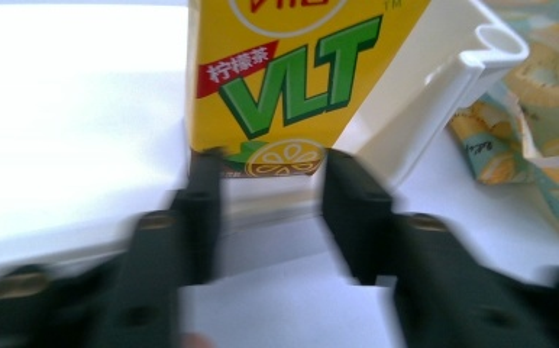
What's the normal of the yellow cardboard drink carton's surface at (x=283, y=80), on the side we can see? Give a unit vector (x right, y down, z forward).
[0.19, 0.79, -0.59]
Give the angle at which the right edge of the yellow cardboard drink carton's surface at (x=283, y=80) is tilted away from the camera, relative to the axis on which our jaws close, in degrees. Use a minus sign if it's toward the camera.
8
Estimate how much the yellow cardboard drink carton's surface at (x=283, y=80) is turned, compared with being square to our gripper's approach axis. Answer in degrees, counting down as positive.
34
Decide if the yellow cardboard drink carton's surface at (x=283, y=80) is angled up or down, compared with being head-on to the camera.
Down.
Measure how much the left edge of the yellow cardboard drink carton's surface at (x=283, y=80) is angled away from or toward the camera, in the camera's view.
Toward the camera by 14°.
